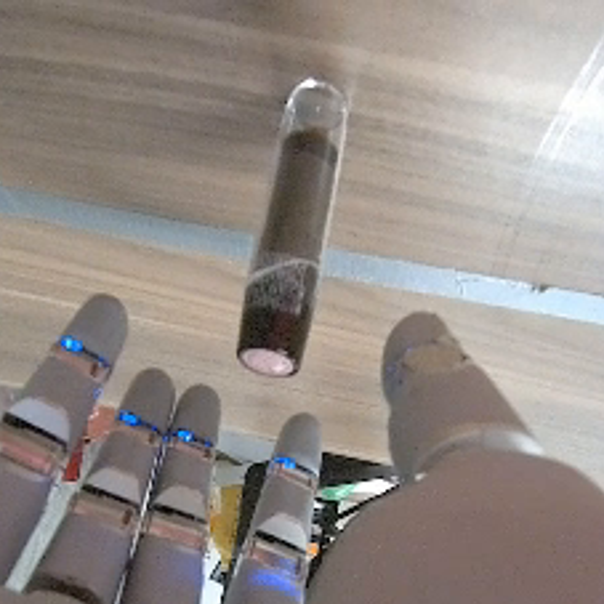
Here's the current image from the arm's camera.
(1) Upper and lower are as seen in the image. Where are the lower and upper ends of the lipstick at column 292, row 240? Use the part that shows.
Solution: column 264, row 375 and column 325, row 81
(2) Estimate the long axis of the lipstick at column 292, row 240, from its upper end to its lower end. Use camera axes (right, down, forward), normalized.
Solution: [-0.18, 0.84, -0.51]
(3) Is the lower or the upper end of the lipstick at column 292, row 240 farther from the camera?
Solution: the upper end
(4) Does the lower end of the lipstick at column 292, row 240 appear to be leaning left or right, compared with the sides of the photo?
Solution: left
